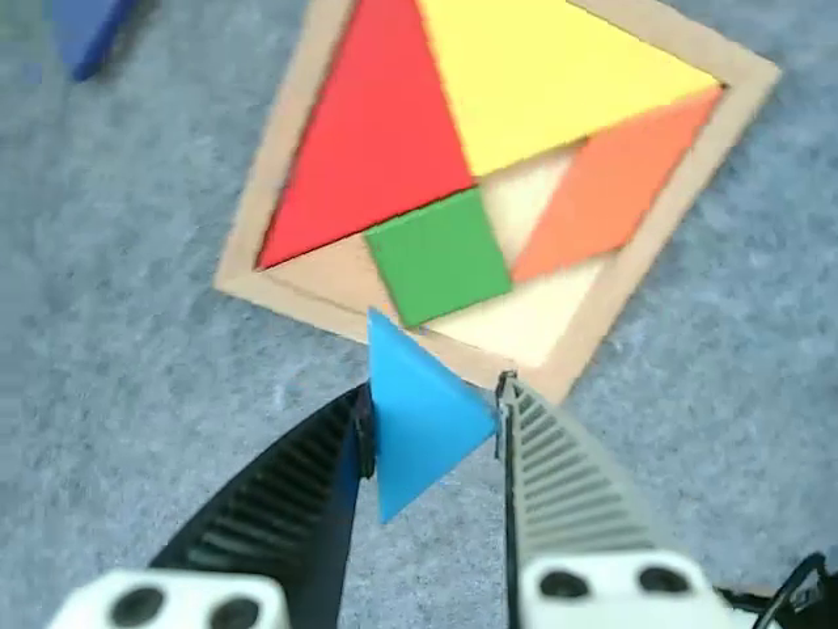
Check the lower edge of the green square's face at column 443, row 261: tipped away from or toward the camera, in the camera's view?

Away.

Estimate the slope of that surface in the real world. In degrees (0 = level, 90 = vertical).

1°.

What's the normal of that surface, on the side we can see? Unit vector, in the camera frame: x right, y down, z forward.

(-0.02, 0.44, -0.90)

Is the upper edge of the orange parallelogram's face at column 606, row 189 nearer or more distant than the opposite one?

Nearer.

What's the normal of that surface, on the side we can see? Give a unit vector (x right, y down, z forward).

(-0.01, 0.44, -0.90)

